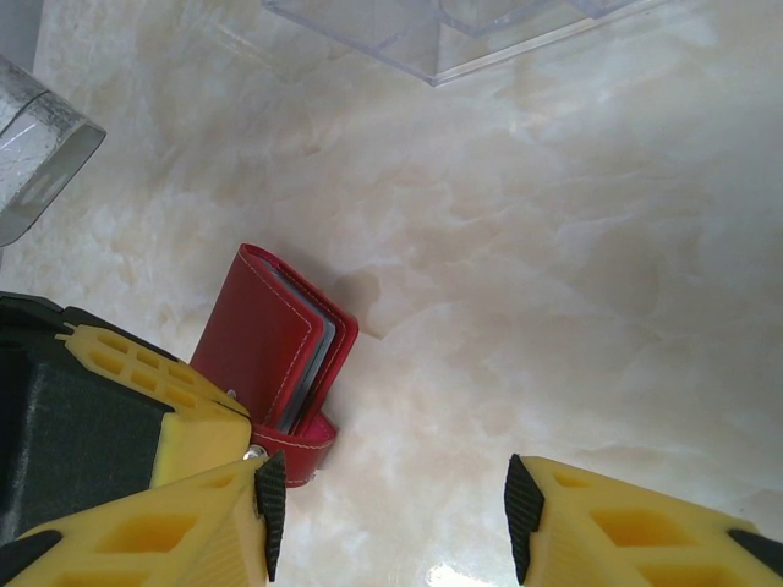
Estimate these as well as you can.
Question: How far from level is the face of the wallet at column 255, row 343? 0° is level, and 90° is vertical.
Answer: 6 deg

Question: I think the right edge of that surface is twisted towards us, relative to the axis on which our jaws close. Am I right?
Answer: yes

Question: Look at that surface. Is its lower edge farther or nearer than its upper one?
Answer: nearer

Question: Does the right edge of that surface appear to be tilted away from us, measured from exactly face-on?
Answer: no

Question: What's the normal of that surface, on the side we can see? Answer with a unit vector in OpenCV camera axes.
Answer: (-0.65, -0.20, -0.73)

